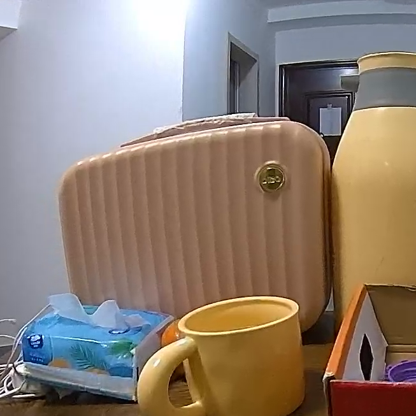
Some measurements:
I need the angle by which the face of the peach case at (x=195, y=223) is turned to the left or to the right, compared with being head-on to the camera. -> to the left by 20 degrees
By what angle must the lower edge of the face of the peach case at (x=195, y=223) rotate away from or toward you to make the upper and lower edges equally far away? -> turn it toward me by 6 degrees
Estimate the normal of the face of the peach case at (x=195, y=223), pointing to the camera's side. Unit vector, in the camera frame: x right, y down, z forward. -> [-0.31, 0.07, -0.95]
